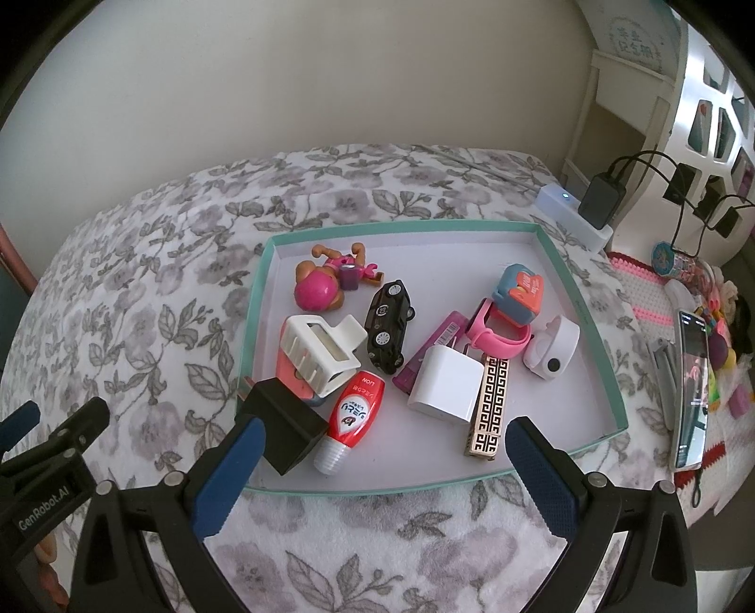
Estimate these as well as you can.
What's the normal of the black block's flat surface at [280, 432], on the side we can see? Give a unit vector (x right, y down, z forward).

[-0.23, -0.17, -0.96]

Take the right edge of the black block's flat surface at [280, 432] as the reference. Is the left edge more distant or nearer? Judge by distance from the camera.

More distant

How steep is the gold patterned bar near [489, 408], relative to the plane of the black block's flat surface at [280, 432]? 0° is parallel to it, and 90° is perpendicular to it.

25 degrees

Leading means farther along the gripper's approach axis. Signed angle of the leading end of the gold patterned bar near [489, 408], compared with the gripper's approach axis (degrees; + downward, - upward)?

-47

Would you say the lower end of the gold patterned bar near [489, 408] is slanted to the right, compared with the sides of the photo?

No

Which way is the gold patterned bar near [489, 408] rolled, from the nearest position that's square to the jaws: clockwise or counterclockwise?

Clockwise

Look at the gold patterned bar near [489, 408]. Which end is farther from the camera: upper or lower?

The upper end

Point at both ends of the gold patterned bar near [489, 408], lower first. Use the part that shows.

[478, 459] and [498, 356]

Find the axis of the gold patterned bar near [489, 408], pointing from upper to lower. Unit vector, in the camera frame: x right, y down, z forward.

[-0.32, 0.80, -0.51]

